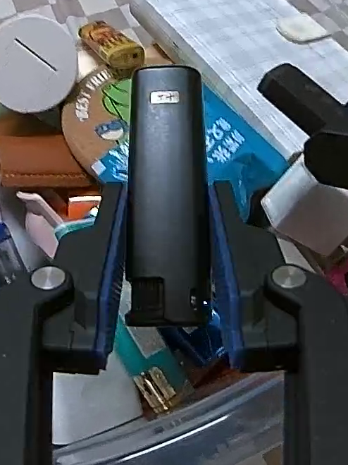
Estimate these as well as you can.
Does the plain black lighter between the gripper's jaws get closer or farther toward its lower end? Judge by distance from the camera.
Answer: closer
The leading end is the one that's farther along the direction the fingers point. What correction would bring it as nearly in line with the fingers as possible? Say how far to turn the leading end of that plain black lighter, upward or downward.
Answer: turn it 42° downward
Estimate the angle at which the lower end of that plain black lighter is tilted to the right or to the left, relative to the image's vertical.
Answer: 0°
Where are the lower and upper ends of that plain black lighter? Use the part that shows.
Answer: (170, 327) and (169, 66)
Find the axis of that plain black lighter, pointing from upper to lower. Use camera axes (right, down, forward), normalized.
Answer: x=0.01, y=0.98, z=-0.22
